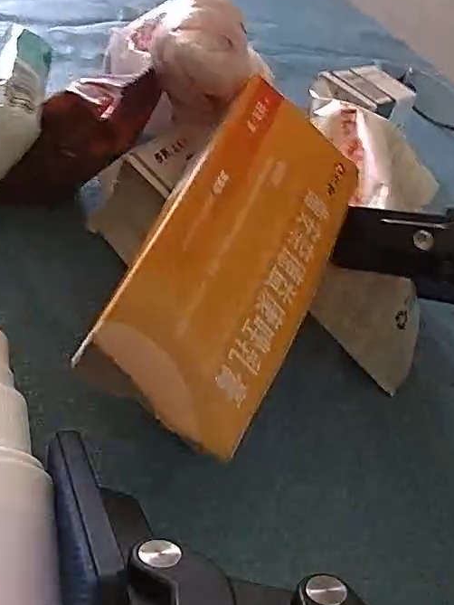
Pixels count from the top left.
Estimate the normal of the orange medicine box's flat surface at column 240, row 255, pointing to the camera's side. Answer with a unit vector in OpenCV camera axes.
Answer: [0.60, -0.21, -0.77]
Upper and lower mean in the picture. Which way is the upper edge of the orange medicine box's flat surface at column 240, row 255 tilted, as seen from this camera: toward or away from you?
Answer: away
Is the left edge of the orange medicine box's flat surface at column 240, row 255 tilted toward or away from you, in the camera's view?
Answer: toward
